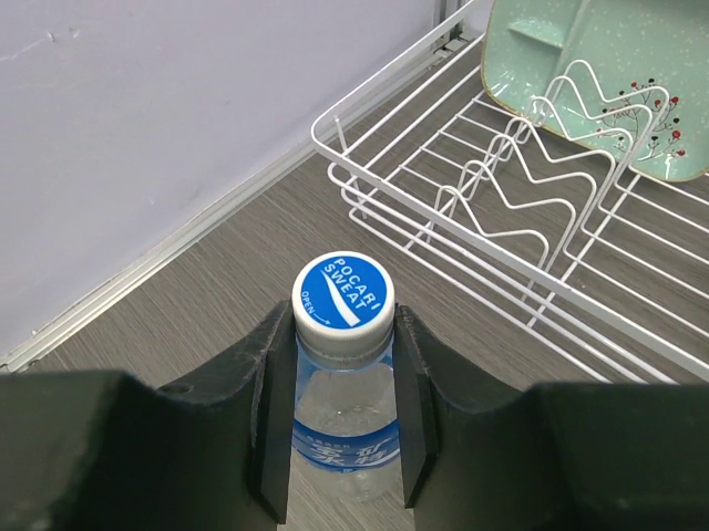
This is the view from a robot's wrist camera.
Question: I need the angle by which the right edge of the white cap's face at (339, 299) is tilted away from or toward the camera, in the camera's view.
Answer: 4° toward the camera

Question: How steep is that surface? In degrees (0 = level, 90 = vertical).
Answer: 7°

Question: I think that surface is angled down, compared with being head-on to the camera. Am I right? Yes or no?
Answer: No

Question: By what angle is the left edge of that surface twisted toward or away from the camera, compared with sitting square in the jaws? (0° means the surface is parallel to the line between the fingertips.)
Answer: 2° away from the camera

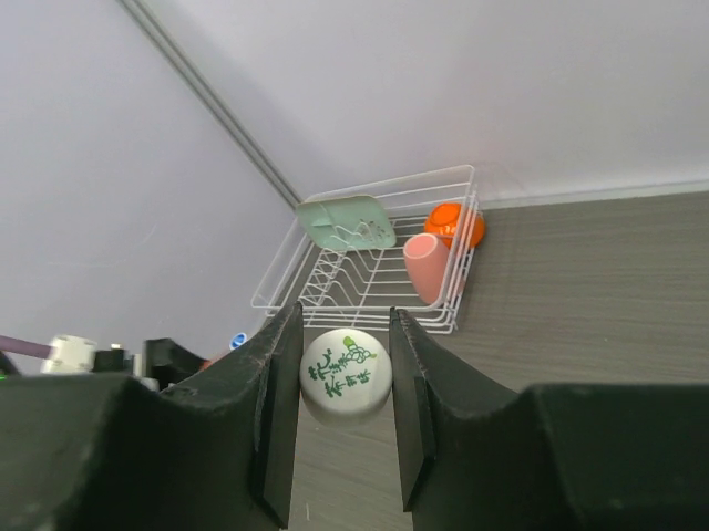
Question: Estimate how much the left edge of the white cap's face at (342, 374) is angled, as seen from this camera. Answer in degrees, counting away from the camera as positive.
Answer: -1

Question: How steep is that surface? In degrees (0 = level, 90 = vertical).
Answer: 31°

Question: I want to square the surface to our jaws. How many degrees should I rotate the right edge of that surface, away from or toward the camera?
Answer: Turn it 2° toward the camera

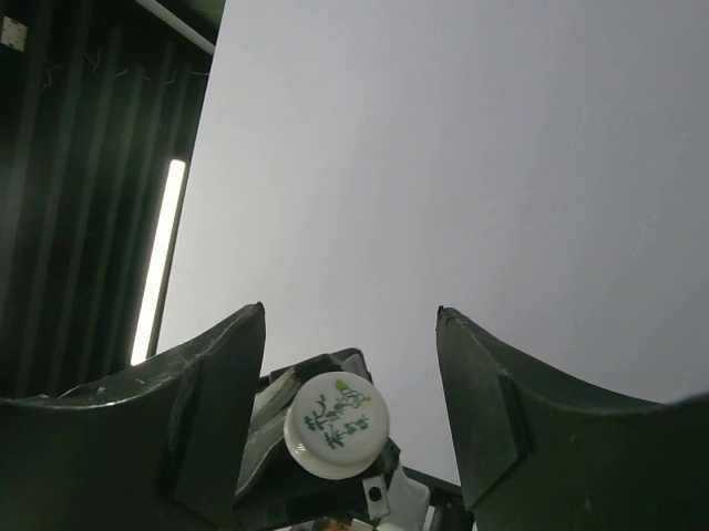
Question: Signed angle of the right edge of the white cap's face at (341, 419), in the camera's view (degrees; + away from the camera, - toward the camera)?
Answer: 9

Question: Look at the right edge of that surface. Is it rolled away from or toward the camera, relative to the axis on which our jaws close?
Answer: Away from the camera

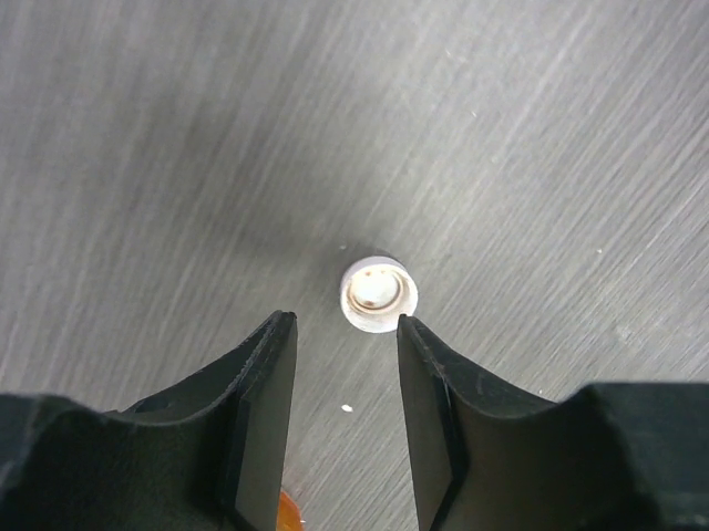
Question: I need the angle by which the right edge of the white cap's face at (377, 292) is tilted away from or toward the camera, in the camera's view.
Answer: 4° away from the camera

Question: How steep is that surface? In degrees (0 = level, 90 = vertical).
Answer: 5°

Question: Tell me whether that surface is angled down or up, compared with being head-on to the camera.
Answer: Down

